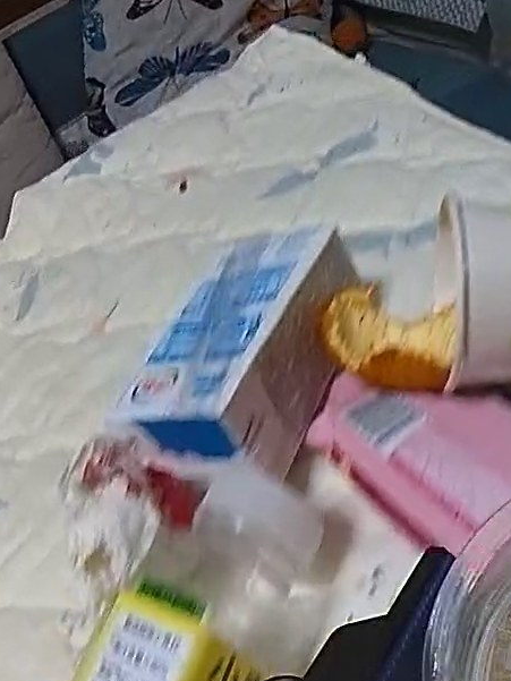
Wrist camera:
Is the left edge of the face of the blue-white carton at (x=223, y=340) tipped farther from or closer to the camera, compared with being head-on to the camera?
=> Farther.
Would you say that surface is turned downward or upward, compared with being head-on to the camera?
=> Up.
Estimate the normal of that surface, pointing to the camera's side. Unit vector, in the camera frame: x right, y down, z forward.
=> (-0.46, -0.74, -0.50)
